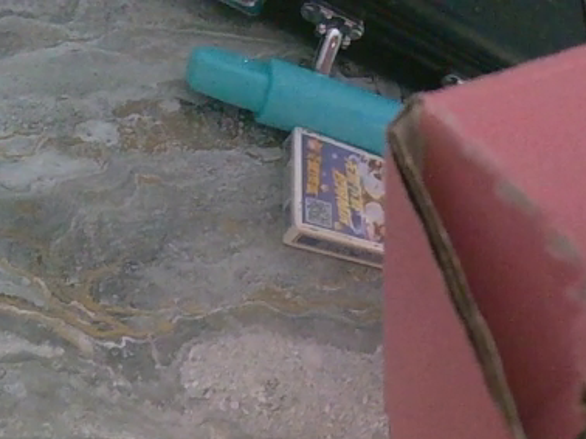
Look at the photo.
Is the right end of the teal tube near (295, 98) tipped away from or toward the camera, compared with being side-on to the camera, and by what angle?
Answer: 13° away from the camera
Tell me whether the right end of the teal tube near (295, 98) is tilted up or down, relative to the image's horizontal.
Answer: Down
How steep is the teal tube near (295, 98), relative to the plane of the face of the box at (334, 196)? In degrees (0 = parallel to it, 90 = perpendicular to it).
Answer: 6°
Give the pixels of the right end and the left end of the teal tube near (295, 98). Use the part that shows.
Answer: (394, 129) and (188, 65)
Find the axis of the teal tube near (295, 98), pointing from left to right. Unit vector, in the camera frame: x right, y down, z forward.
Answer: [0.95, 0.18, 0.26]
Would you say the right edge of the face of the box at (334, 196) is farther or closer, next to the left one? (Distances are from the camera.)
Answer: Farther
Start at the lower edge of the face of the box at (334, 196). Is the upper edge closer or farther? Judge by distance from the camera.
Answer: Farther
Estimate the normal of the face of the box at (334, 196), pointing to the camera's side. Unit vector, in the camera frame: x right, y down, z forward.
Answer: [0.42, -0.47, -0.78]
